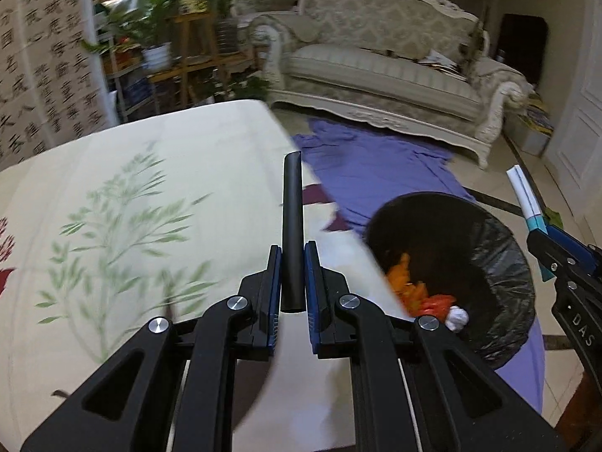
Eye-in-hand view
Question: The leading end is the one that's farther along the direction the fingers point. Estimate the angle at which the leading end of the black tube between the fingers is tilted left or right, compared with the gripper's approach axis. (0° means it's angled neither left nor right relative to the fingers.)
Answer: right by 1 deg

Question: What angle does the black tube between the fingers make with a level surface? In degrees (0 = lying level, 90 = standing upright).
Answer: 6 deg

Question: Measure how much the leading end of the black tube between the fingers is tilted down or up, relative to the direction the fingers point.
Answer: up by 33 deg

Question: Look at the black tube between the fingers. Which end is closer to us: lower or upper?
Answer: the lower end

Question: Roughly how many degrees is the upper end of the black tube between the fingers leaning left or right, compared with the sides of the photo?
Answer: 0 deg

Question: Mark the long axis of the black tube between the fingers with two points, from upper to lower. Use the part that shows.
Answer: (293, 151) and (292, 312)

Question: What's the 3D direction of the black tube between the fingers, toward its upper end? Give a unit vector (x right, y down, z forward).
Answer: [-0.01, -0.83, 0.55]

